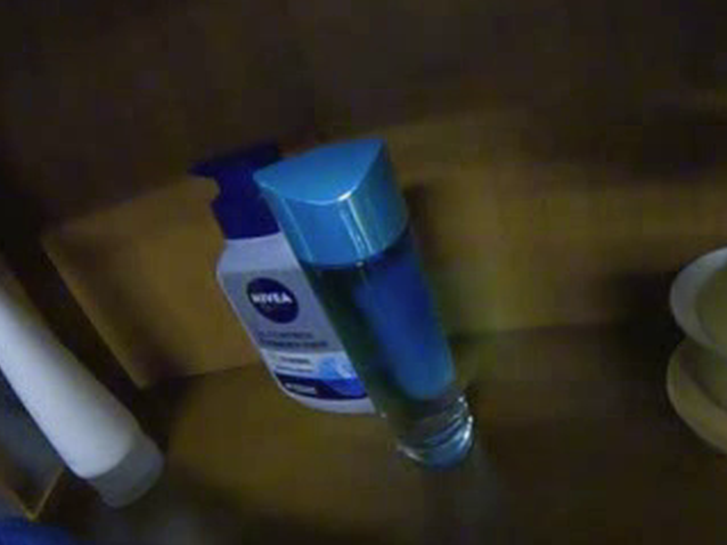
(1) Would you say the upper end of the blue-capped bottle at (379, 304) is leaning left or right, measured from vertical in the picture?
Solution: left
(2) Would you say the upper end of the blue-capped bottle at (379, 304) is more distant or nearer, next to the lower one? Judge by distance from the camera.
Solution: nearer
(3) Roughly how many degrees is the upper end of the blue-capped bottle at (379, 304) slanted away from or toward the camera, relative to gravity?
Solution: 6 degrees toward the camera
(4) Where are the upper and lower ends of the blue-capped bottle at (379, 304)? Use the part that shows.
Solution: (315, 147) and (452, 463)
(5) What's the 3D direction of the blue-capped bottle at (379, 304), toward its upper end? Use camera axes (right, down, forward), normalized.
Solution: (-0.31, -0.78, -0.55)
